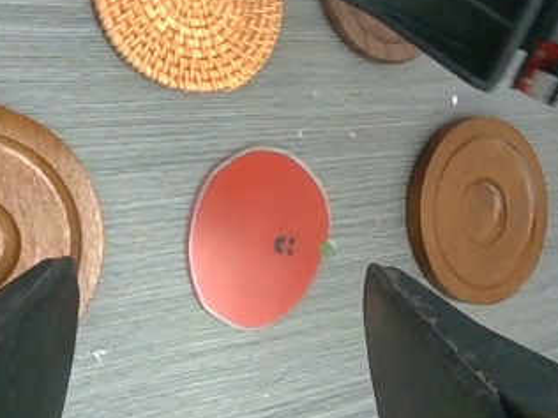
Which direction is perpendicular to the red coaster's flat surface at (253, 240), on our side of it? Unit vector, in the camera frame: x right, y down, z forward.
(0.57, 0.02, -0.82)
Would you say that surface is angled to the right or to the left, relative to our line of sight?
To the right.
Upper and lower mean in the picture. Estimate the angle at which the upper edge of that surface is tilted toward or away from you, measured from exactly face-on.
4° toward me.
